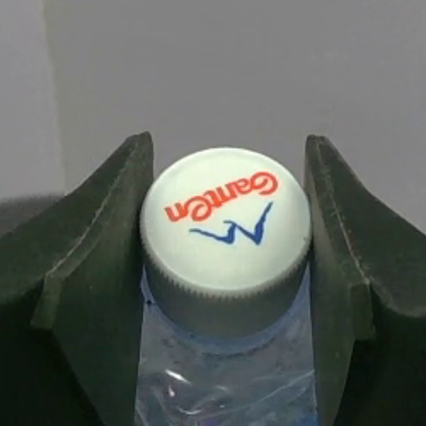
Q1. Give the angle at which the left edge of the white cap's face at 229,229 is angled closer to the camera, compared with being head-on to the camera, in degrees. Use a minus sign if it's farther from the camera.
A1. 1

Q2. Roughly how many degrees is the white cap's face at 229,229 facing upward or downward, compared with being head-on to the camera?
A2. 31 deg upward

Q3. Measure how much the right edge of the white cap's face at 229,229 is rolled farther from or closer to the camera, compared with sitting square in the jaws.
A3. 3 deg farther from the camera

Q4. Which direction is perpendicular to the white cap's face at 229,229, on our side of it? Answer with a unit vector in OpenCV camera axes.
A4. x=-0.01, y=-0.54, z=-0.84

